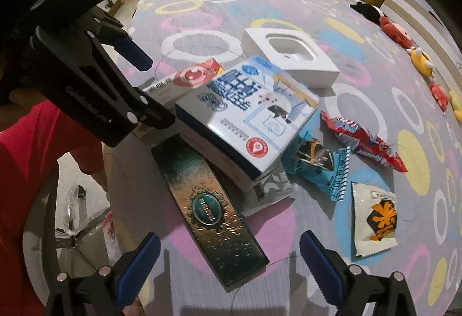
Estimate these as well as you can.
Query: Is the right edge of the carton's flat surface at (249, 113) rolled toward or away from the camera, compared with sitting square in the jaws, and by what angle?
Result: Away from the camera by 5°
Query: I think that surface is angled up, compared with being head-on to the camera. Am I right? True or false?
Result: True
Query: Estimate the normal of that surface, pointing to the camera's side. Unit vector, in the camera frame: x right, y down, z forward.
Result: x=0.10, y=-0.42, z=-0.90
